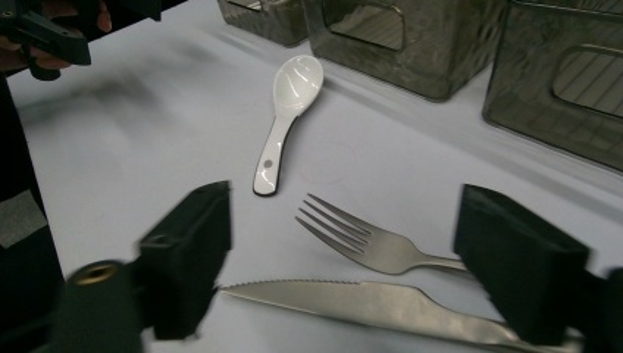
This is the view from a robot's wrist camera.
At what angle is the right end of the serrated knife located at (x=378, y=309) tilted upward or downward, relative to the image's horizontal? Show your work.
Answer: Ends: right (x=580, y=347); left (x=223, y=280)
Result: 11 deg down
